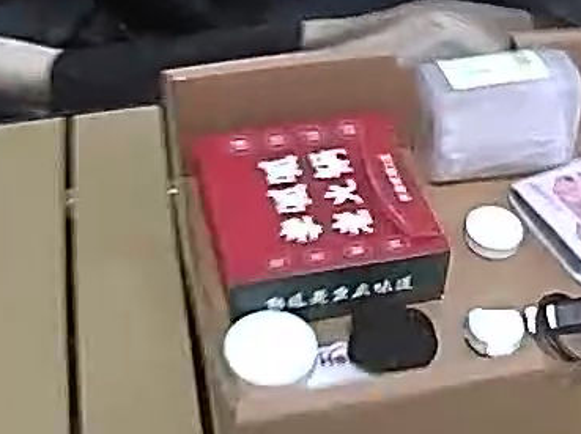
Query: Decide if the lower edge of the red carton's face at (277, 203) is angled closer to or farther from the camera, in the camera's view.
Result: Closer.
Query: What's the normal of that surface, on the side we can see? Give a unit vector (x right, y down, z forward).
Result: (0.06, -0.72, -0.69)
